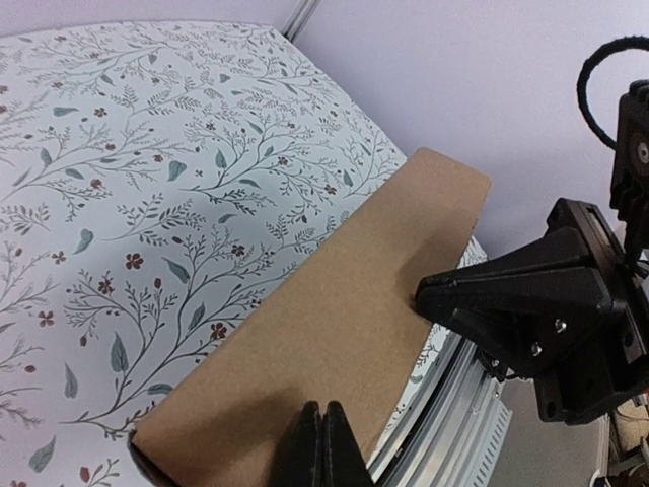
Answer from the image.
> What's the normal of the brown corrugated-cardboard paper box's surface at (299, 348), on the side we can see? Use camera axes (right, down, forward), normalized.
[0.34, -0.62, -0.70]
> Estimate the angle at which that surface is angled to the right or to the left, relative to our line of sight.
18° right.
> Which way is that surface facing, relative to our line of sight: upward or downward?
Up.
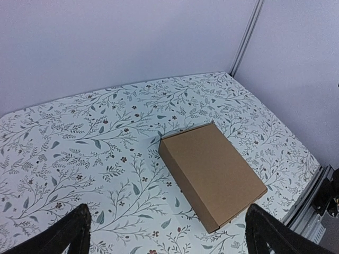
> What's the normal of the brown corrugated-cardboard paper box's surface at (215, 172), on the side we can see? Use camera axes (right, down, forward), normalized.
[0.18, -0.68, -0.71]
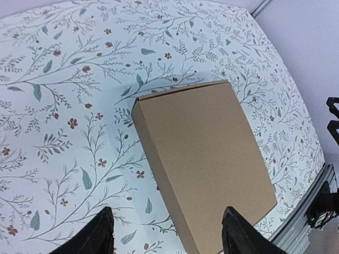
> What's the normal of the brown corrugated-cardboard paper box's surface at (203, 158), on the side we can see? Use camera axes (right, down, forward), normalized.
[0.34, -0.29, -0.89]
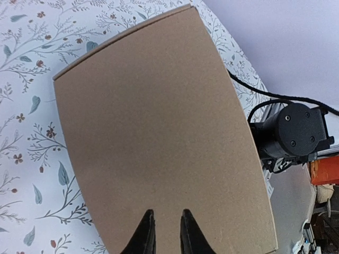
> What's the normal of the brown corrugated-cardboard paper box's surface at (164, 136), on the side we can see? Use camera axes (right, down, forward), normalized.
[-0.28, 0.00, -0.96]
